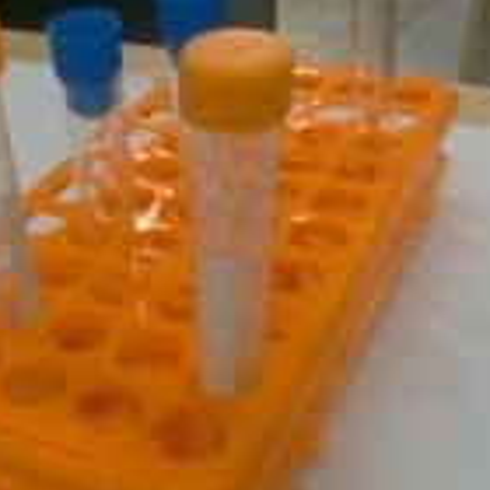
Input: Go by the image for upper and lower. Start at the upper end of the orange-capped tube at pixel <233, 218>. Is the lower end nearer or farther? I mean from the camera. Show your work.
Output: Ends: lower <230, 394>; upper <235, 29>
Axis, upper to lower (right, down, forward): [-0.02, 0.81, 0.58]
Result: Farther.
